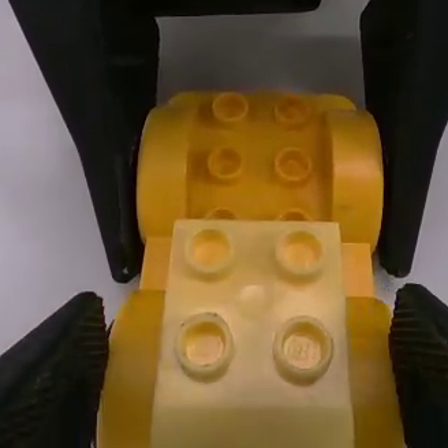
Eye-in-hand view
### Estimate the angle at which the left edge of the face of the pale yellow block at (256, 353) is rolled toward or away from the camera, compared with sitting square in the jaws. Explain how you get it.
Normal (right, down, forward): x=-0.07, y=-0.36, z=-0.93
Line between the fingertips: x=1.00, y=0.00, z=-0.05
Result: 1 degree away.

